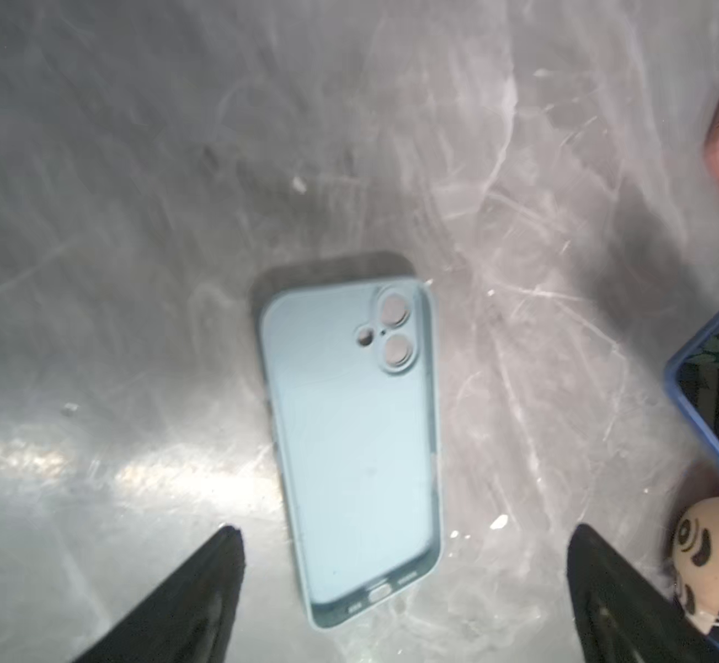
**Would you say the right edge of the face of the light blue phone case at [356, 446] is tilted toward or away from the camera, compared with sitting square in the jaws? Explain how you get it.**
Normal (right, down, forward): (0.37, 0.18, -0.91)
Line between the fingertips: (0.99, 0.00, -0.12)
Result: away from the camera

